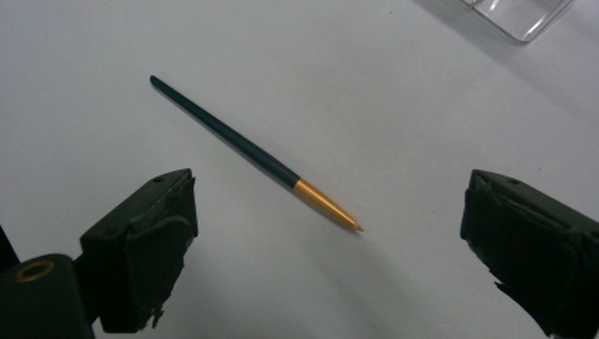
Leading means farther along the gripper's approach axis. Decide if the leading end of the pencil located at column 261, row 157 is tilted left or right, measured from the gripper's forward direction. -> Left
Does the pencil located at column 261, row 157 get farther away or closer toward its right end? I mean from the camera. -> Closer
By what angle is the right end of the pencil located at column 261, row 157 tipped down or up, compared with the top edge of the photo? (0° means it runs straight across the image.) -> 36° down
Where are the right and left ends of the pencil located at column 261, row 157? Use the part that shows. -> column 362, row 230 and column 149, row 77
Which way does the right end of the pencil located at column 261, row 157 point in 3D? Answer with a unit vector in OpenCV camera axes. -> [0.80, 0.56, -0.23]
